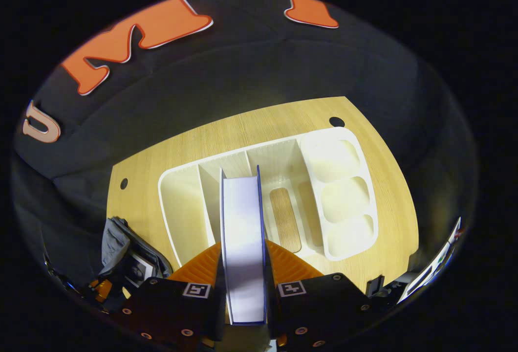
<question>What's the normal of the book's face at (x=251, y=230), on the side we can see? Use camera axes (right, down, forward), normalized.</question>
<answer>(0.07, -0.39, -0.92)</answer>
